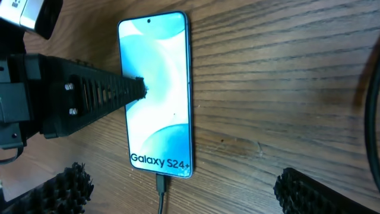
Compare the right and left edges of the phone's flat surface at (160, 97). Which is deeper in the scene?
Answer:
left
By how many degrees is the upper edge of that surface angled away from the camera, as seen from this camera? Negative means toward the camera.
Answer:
-10
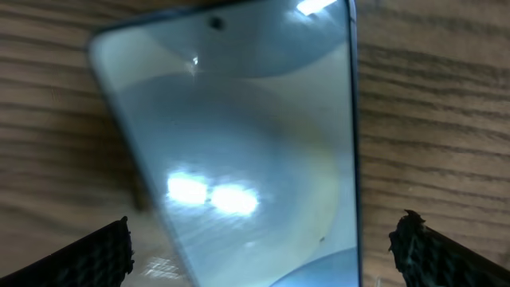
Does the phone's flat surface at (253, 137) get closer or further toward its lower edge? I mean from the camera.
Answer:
further
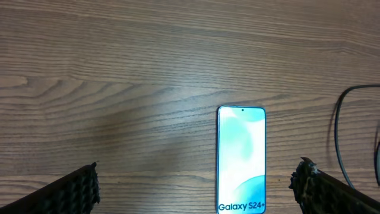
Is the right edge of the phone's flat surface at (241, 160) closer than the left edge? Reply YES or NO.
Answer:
NO
